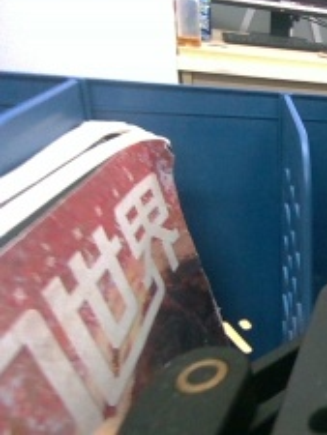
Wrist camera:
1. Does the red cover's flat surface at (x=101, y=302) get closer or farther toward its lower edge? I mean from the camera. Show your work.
Normal (right, down, forward): (0.92, -0.18, -0.34)
Result: Closer
